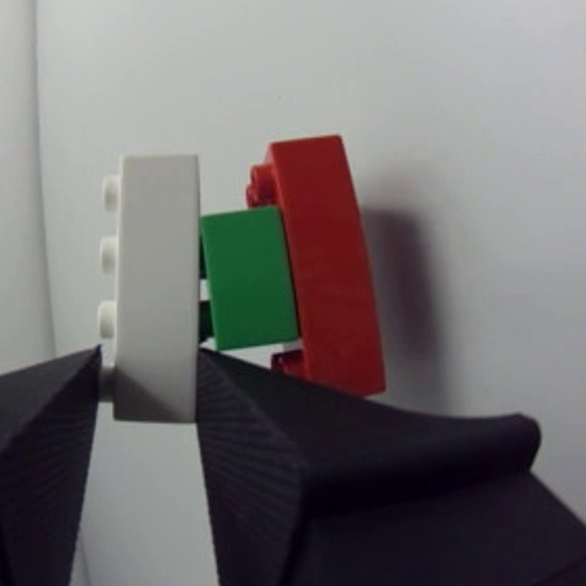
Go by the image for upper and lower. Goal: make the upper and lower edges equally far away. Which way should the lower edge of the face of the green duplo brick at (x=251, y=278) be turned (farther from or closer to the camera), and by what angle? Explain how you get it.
Normal (right, down, forward): x=0.20, y=-0.08, z=-0.98
Result: Turn it farther from the camera by 6°

